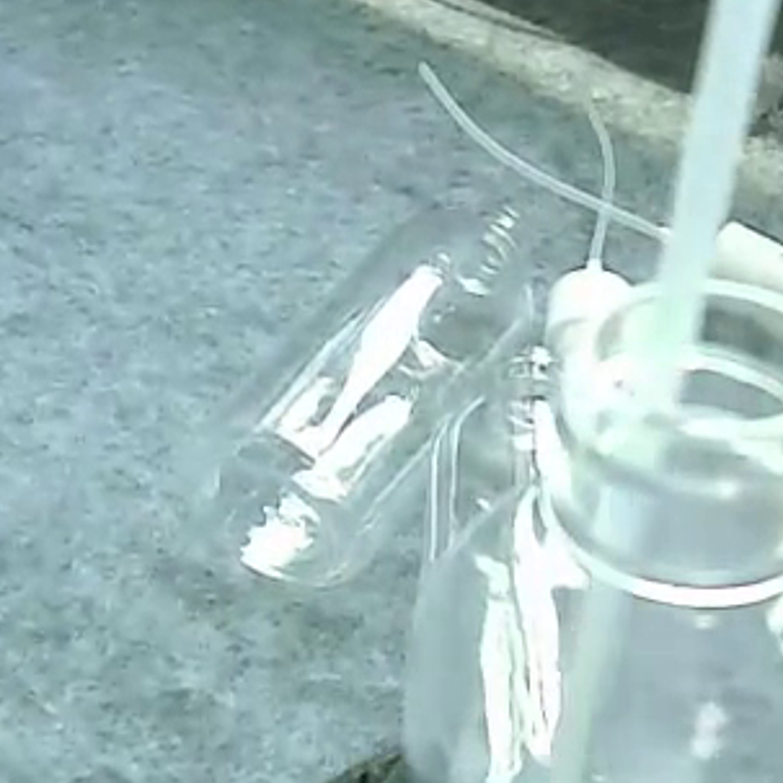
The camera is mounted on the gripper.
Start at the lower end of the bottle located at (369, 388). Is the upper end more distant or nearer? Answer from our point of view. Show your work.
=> Ends: upper (503, 203); lower (234, 573)
Axis, lower to upper (right, down, forward): [0.42, -0.59, 0.69]
Result: More distant
